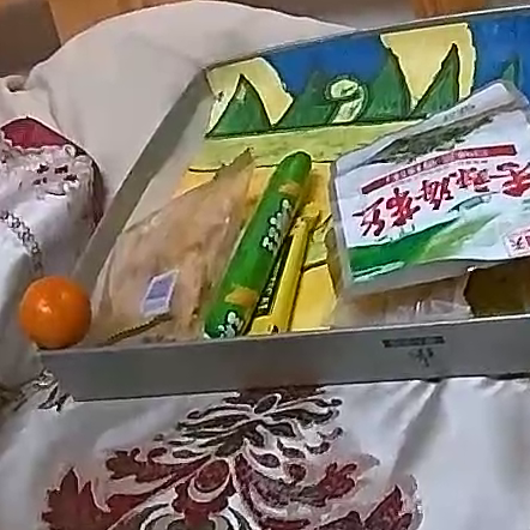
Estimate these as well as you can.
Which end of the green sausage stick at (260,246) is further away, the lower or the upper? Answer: upper
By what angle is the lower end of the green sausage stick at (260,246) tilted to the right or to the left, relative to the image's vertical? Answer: left by 24 deg
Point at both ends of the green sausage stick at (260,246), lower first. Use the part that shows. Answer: (218,341) and (304,152)
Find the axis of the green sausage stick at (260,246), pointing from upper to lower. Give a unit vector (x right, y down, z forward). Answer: x=-0.27, y=0.64, z=-0.72
